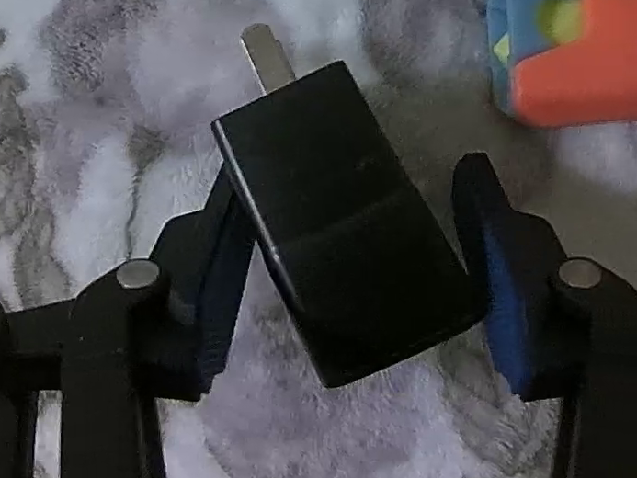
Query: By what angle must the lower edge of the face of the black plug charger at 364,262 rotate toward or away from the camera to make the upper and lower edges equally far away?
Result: Turn it toward the camera by 5 deg
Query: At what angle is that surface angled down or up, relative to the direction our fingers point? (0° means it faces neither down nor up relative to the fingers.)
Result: Up by 34 deg
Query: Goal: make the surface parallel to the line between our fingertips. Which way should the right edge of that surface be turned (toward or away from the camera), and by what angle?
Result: Turn it away from the camera by 2 deg
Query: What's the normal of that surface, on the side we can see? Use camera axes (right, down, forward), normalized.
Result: [-0.07, 0.05, -1.00]
